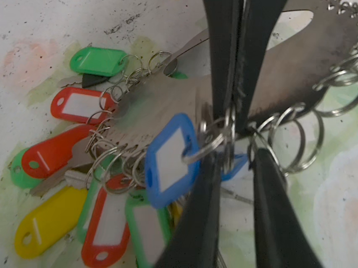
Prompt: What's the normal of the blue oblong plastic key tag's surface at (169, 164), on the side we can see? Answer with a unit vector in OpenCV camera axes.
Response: x=-0.74, y=-0.19, z=-0.64

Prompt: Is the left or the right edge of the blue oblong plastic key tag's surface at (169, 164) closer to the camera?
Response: Right

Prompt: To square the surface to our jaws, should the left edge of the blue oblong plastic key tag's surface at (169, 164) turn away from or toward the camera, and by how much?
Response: Turn it 38 deg toward the camera

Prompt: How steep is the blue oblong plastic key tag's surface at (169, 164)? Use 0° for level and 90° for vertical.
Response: 35 deg

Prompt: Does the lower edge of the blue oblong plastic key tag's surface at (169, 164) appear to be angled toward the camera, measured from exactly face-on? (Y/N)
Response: Y

